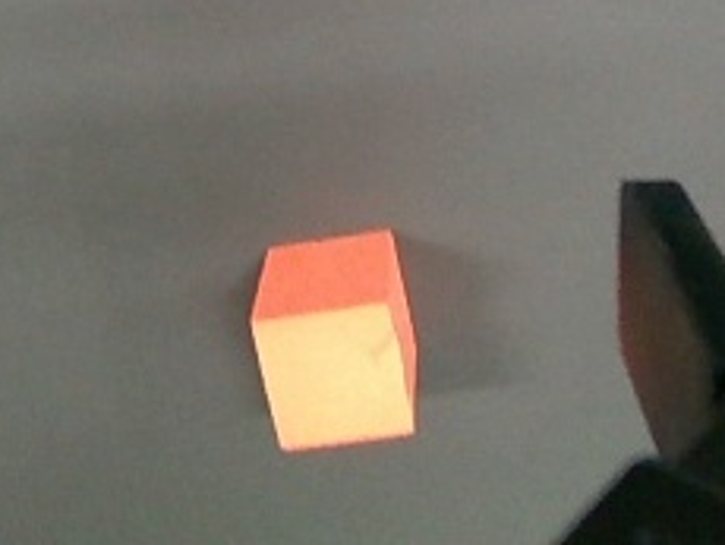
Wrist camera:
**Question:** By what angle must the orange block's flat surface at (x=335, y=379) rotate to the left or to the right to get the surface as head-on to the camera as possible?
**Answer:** Turn it 4 degrees right.

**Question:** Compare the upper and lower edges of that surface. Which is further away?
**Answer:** Lower.

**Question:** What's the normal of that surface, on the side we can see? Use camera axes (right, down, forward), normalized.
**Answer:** [-0.03, 0.49, -0.87]

